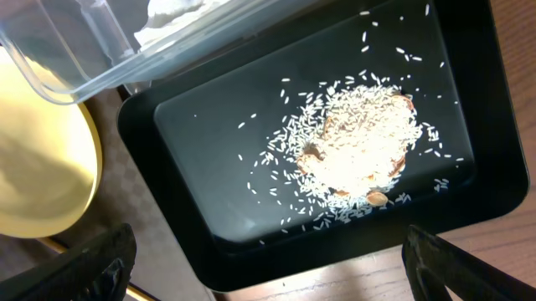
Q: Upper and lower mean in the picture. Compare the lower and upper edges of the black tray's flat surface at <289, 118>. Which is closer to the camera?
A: The upper edge
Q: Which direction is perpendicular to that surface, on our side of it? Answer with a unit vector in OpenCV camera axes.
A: x=-0.10, y=0.26, z=-0.96
